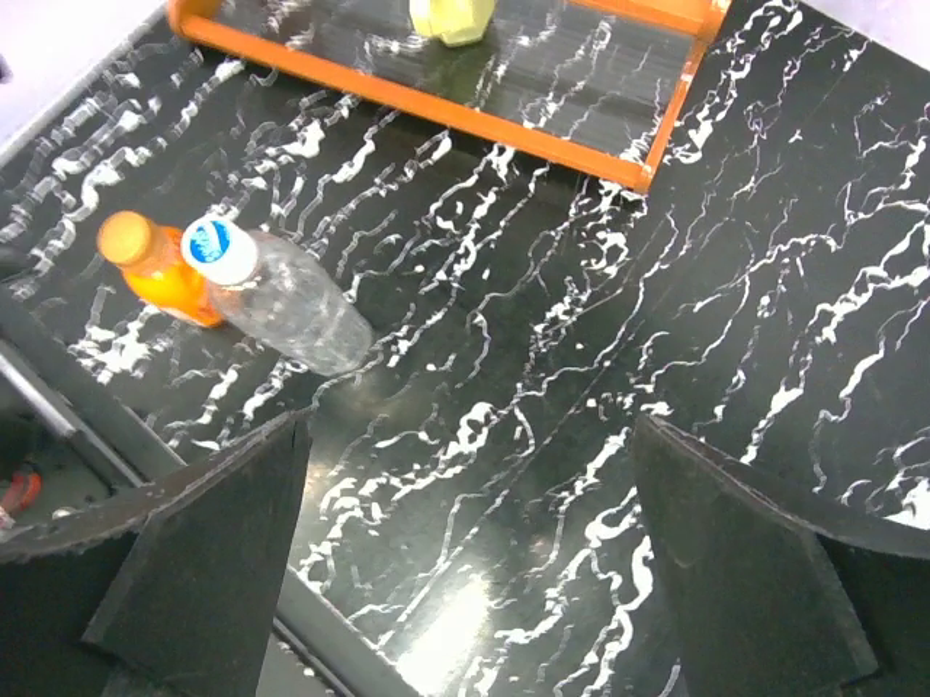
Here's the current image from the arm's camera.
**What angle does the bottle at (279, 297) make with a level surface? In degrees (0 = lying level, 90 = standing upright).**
79 degrees

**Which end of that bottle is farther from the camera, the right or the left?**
Right

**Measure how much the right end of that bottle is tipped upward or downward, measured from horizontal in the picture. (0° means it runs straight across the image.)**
39 degrees down

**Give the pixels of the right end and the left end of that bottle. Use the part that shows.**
(361, 363) and (189, 225)

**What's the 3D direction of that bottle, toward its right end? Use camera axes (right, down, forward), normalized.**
(0.23, 0.34, 0.91)

